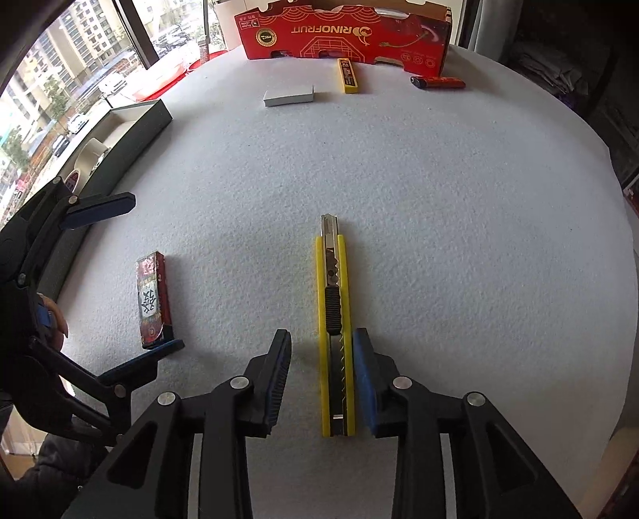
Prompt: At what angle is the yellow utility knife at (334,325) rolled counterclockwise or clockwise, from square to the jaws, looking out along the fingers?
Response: counterclockwise by 3°

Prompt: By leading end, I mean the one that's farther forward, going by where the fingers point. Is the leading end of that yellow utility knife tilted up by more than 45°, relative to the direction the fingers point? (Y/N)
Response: Y

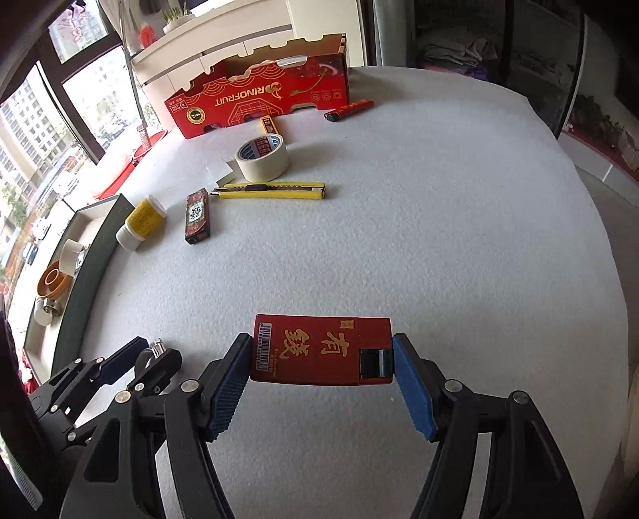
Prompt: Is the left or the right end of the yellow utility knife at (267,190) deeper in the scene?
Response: the left end

